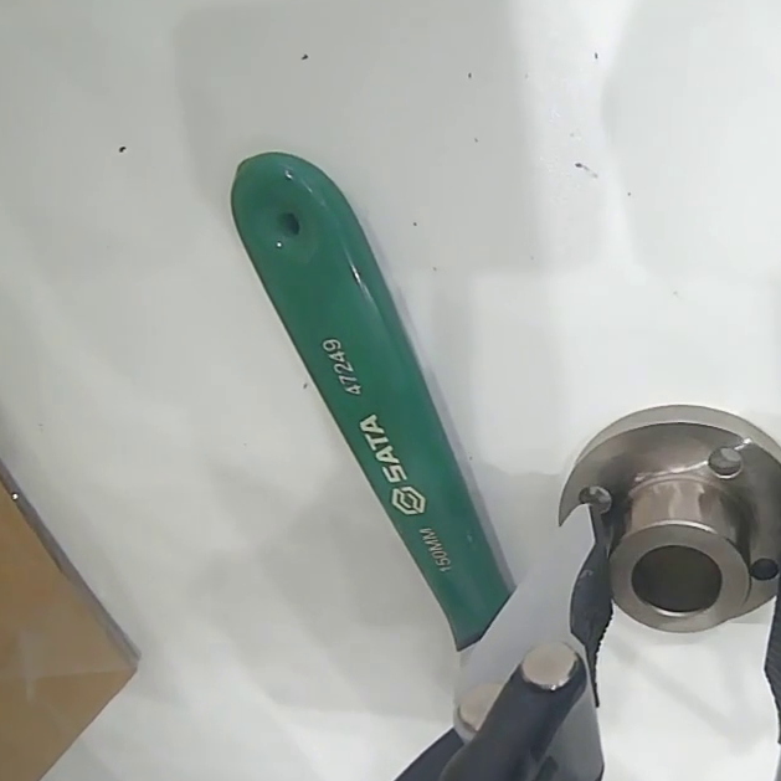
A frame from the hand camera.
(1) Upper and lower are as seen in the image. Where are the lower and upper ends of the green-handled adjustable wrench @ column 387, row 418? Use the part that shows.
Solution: column 492, row 632 and column 264, row 153
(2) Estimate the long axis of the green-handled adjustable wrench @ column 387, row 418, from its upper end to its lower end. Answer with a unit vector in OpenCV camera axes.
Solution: [0.36, 0.90, 0.25]
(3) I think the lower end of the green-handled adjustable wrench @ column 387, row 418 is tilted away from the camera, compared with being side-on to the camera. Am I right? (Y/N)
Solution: Y
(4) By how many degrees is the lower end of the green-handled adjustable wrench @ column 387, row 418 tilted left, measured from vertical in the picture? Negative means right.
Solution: -26
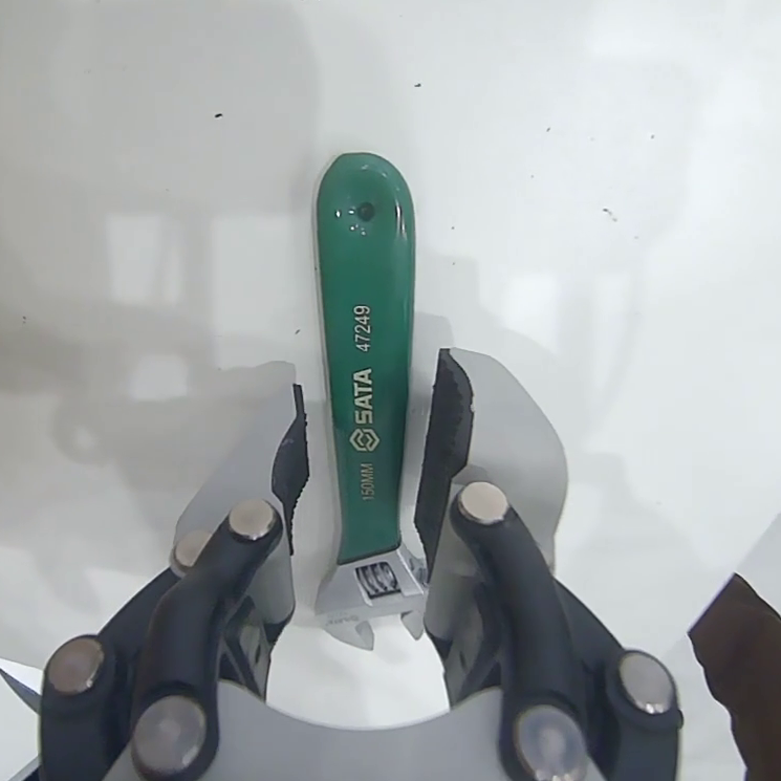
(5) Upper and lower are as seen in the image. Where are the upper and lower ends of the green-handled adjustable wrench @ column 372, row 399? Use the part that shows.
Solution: column 366, row 153 and column 375, row 648
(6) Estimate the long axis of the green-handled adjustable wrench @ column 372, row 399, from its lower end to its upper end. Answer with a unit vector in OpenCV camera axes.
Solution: [0.00, -0.88, -0.47]
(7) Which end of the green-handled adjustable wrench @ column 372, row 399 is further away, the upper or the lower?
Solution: Lower
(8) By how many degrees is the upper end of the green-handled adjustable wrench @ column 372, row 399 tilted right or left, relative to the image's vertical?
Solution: Left by 1 degree
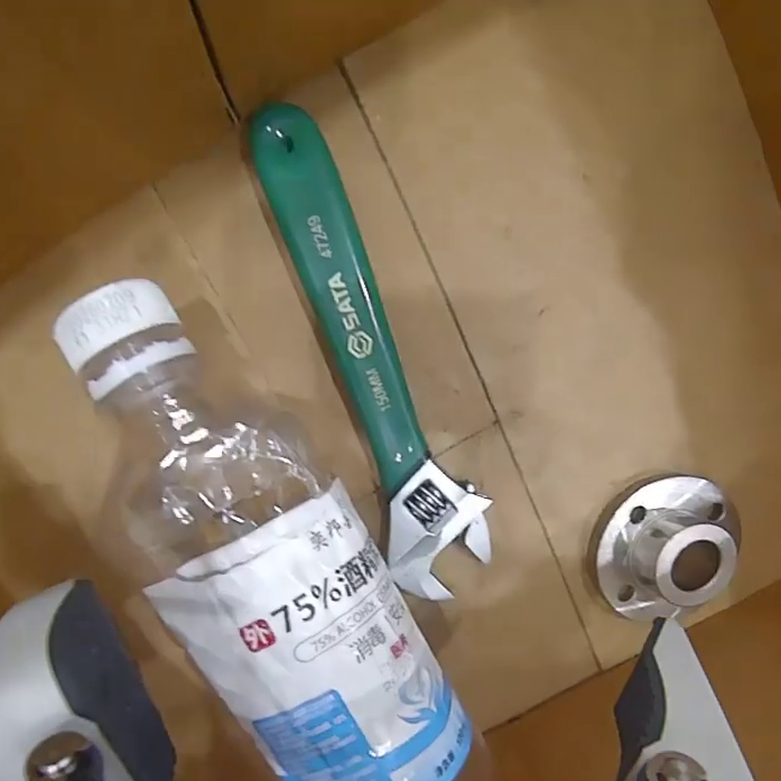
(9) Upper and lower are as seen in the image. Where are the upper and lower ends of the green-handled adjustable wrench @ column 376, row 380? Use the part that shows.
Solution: column 268, row 105 and column 458, row 595
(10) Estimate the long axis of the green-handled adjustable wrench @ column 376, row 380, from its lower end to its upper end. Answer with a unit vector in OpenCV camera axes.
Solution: [-0.37, -0.93, -0.04]
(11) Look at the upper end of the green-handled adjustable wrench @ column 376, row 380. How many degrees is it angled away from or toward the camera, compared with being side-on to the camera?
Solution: Toward by 1 degree
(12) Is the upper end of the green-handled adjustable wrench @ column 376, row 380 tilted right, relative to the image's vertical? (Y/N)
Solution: N
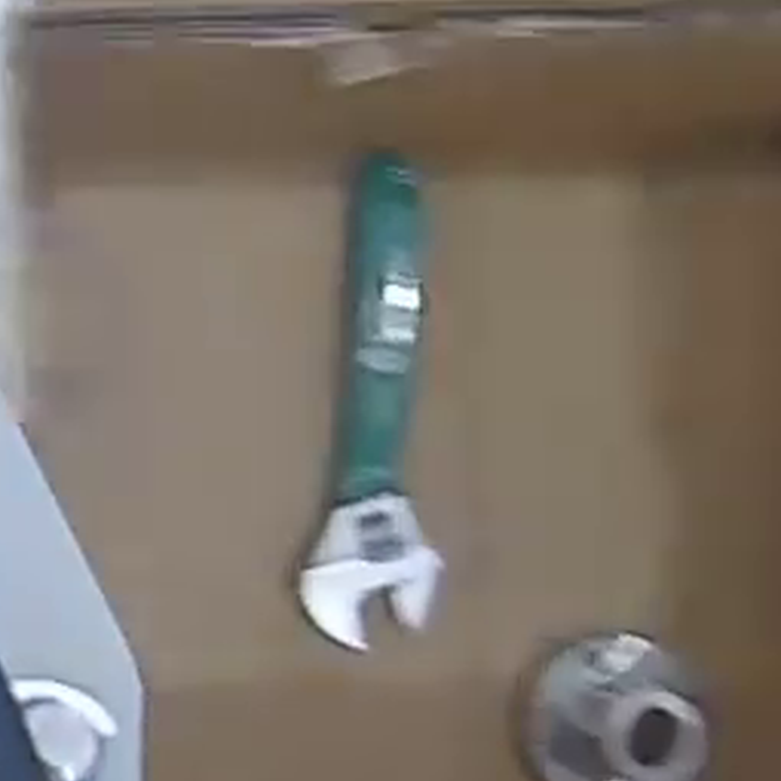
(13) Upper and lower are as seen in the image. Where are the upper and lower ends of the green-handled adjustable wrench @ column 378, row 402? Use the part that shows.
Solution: column 389, row 154 and column 364, row 652
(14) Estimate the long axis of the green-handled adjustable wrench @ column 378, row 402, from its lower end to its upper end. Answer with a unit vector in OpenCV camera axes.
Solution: [0.06, -1.00, 0.02]
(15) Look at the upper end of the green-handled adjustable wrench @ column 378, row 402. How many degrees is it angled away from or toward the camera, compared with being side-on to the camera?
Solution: Away by 1 degree
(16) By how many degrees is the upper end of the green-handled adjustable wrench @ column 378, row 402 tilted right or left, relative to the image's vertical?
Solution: Right by 3 degrees
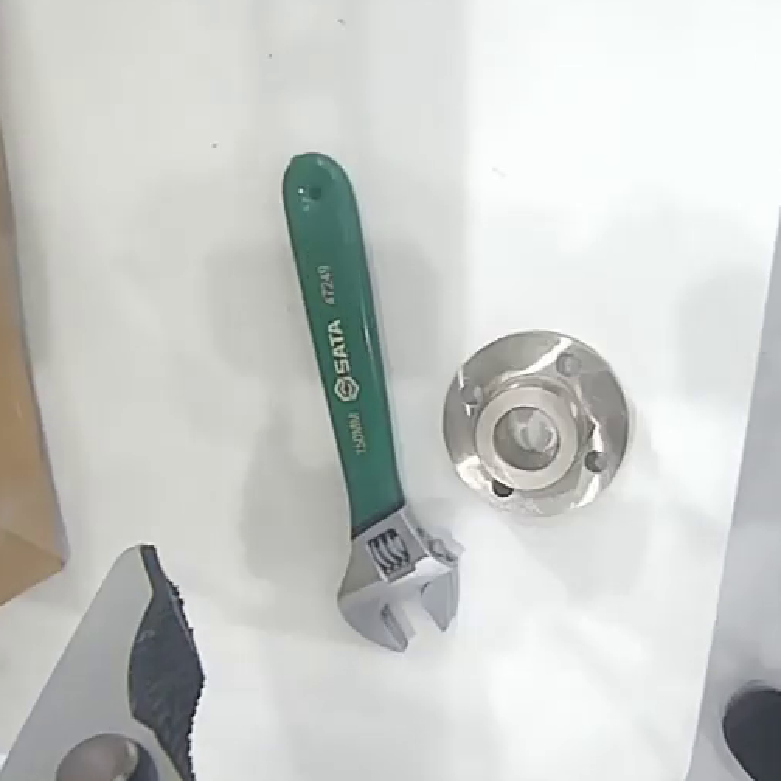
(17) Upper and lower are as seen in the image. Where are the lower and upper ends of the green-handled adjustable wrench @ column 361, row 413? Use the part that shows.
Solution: column 409, row 648 and column 309, row 154
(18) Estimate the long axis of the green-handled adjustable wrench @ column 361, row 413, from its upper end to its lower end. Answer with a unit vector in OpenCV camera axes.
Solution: [0.17, 0.98, 0.11]
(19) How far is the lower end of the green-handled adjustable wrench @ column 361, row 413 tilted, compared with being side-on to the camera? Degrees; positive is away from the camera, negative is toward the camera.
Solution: 8
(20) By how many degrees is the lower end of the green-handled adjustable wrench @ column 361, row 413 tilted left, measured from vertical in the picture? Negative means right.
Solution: -11
